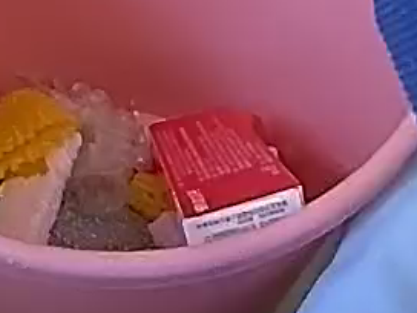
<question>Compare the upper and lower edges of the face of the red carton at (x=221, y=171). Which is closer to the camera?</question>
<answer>Lower.</answer>
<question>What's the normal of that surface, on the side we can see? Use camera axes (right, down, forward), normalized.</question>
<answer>[-0.24, -0.92, -0.30]</answer>
